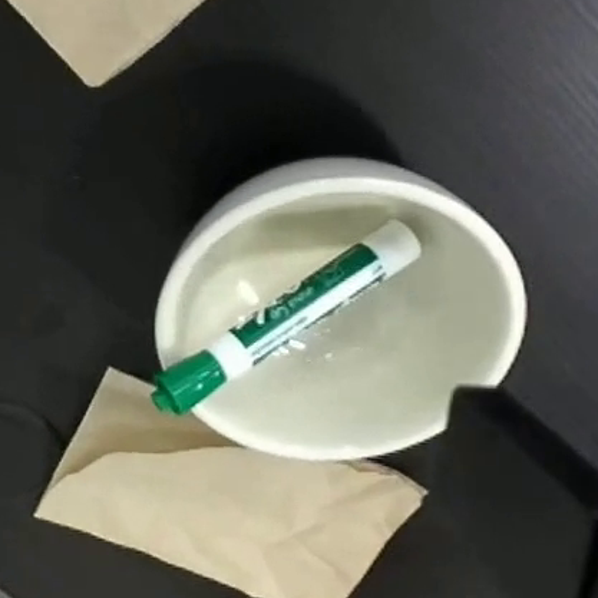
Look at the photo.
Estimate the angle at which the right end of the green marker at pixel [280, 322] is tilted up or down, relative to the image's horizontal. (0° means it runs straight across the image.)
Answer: 34 degrees up
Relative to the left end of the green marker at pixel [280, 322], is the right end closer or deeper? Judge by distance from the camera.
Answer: Deeper
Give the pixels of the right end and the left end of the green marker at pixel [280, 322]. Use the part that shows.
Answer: [412, 232] and [156, 406]
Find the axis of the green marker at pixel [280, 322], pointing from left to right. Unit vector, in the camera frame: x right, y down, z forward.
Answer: (0.77, -0.55, 0.33)
